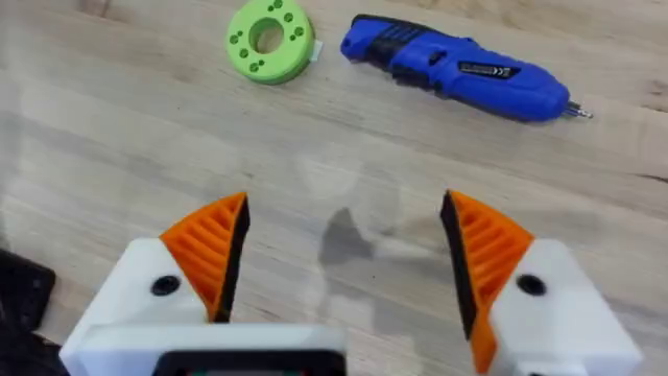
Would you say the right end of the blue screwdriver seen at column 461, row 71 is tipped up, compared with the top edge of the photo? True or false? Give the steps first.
Ends: right column 590, row 120; left column 346, row 29
Result: False.
